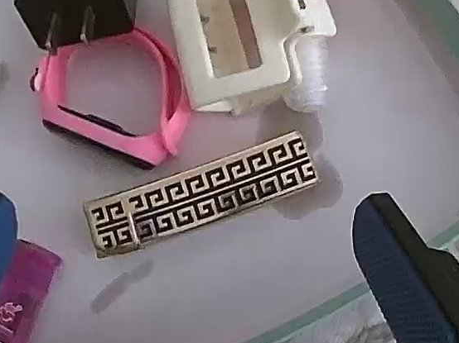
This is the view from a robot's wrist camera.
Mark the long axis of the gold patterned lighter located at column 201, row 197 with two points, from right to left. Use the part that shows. column 310, row 154 and column 89, row 235
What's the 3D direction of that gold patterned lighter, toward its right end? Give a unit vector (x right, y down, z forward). x=0.93, y=-0.36, z=-0.03
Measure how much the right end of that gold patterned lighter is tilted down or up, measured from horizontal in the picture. Up by 20 degrees.
